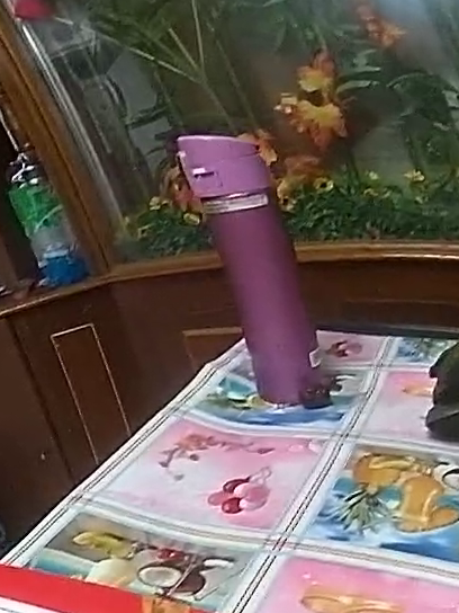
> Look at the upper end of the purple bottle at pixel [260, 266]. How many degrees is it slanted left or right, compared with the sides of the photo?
17 degrees left
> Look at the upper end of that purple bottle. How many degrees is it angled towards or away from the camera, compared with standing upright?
0 degrees
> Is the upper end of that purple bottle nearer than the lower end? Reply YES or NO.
YES
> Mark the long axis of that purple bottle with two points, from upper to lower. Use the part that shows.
[210, 129] and [295, 409]
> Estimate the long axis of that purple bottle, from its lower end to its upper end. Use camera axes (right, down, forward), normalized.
x=-0.22, y=-0.95, z=-0.22
